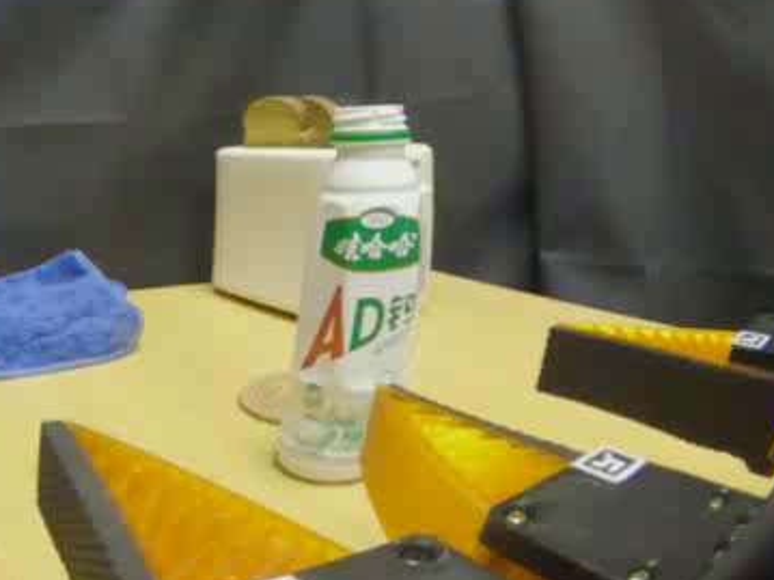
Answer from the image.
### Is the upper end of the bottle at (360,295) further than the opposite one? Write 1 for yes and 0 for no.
0

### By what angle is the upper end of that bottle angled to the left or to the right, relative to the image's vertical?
11° right

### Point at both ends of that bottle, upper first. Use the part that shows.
(381,106) and (309,479)

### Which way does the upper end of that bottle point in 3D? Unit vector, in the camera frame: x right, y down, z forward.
[0.14, -0.97, -0.21]

